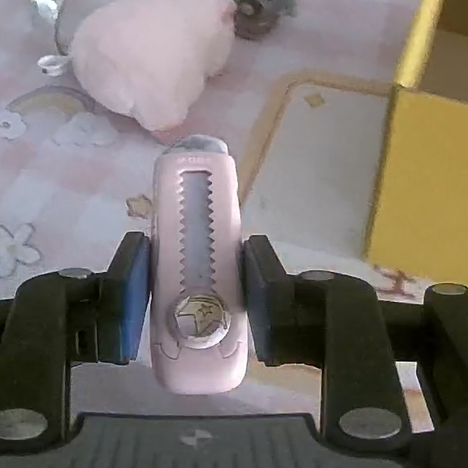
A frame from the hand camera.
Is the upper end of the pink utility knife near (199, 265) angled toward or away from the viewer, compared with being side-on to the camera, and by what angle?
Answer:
29 deg away
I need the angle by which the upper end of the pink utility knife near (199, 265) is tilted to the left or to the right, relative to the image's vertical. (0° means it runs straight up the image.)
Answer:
1 deg left
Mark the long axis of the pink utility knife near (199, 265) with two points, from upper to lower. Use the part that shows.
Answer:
(197, 135) and (202, 395)
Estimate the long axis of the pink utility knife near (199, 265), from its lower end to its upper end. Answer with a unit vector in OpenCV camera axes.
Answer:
[-0.05, -0.86, 0.51]
